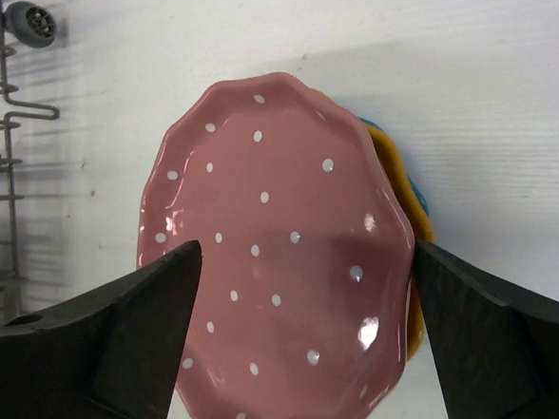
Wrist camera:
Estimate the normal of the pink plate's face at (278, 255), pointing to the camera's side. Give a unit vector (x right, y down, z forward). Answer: [-0.59, 0.05, -0.81]
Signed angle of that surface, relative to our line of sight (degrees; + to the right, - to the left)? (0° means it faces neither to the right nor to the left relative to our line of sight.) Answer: -37
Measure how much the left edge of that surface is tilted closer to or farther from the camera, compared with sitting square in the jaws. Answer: farther by 32 degrees
